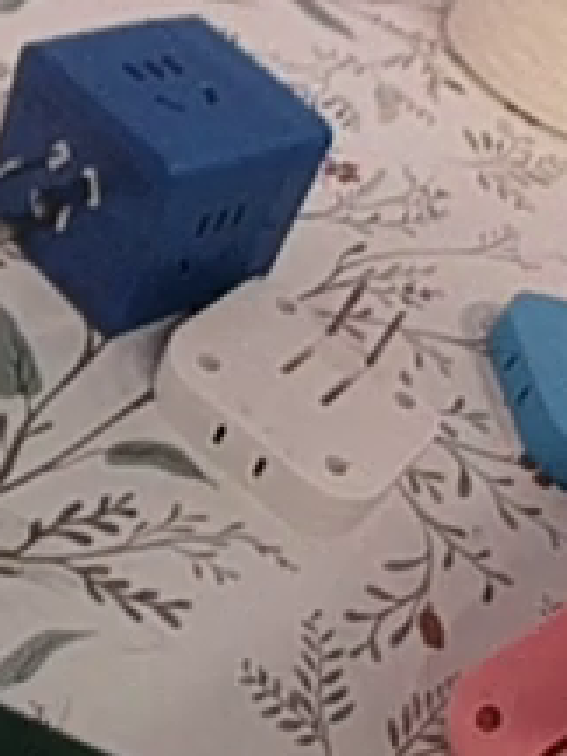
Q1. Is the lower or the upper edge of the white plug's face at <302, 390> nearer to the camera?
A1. the lower edge

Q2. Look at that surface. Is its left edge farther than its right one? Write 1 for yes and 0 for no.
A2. 0

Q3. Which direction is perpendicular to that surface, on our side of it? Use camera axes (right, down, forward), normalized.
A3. x=0.37, y=-0.66, z=-0.65

